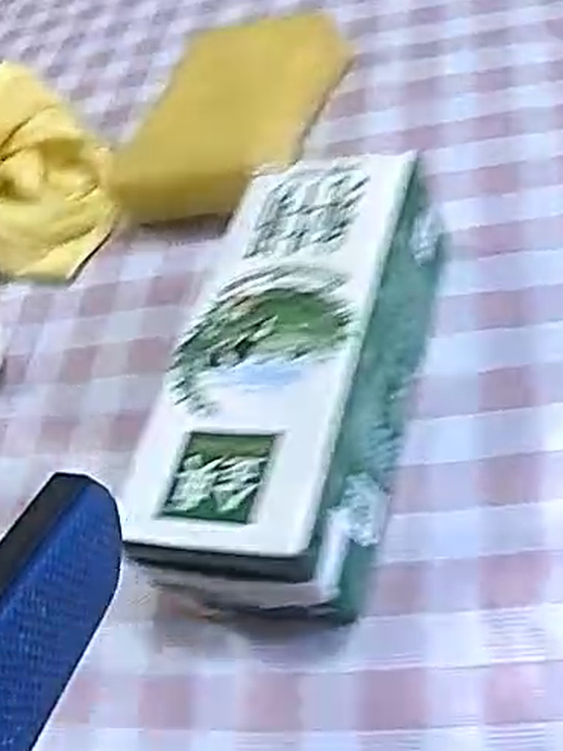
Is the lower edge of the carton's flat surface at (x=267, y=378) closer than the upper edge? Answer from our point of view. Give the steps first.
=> Normal (right, down, forward): x=-0.38, y=-0.58, z=-0.72
Result: yep
